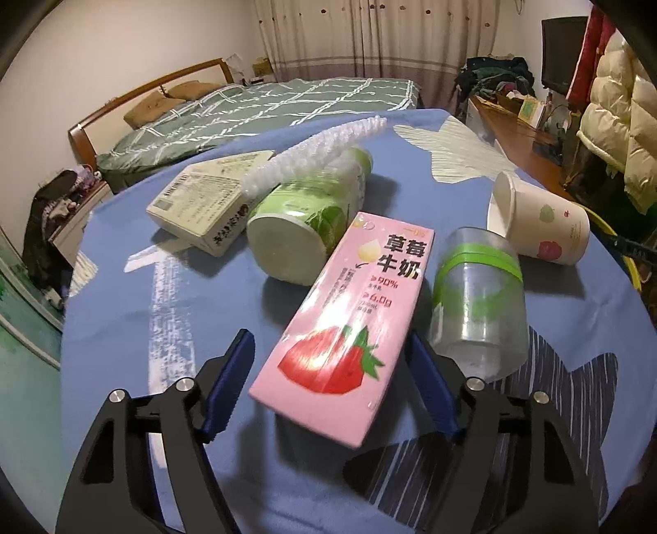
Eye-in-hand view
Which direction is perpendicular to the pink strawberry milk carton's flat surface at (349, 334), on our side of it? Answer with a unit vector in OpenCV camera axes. x=-0.11, y=-0.60, z=-0.79
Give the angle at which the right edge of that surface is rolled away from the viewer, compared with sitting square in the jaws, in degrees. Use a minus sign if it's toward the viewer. -8
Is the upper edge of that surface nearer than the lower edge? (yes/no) no
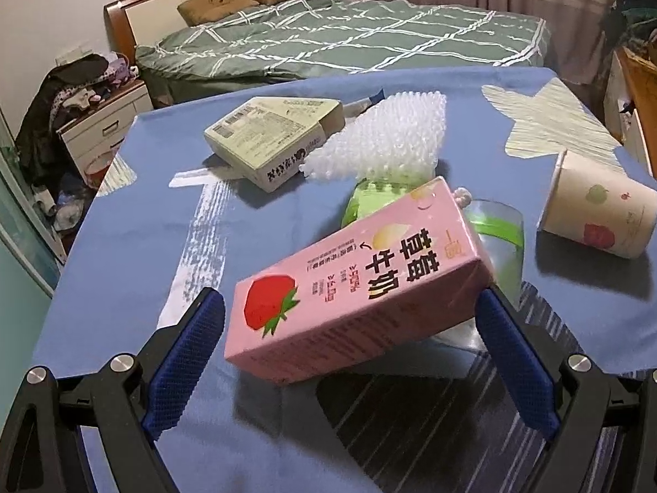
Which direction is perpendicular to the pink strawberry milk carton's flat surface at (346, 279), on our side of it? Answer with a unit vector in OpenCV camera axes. x=-0.55, y=-0.56, z=-0.61
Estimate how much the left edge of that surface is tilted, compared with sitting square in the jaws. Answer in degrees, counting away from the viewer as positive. 32
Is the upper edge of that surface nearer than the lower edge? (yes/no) no
